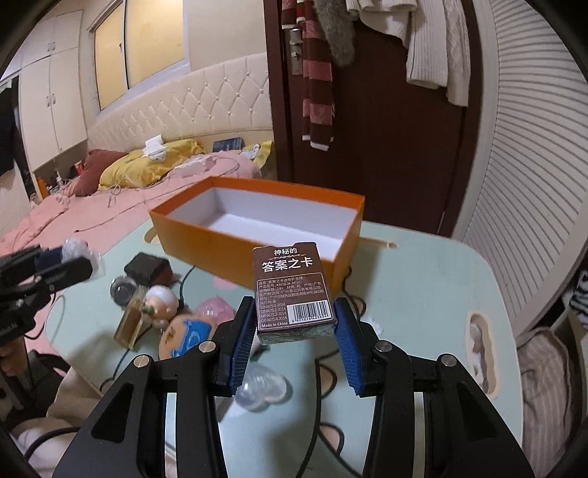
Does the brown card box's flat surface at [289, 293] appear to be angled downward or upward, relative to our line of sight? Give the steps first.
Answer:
Normal (right, down, forward): [-0.07, -0.70, -0.71]
Result: Up
